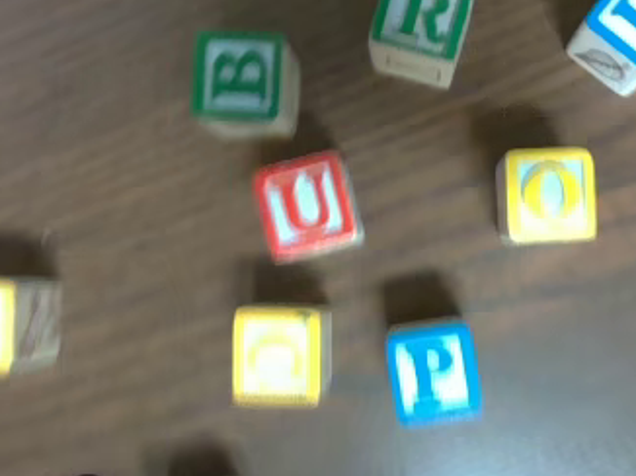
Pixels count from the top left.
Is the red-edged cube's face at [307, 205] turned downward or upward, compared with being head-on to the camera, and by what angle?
Upward by 4°
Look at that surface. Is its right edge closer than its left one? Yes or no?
Yes
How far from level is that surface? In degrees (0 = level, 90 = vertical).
1°
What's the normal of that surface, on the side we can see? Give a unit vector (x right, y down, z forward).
(-0.15, -0.02, -0.99)
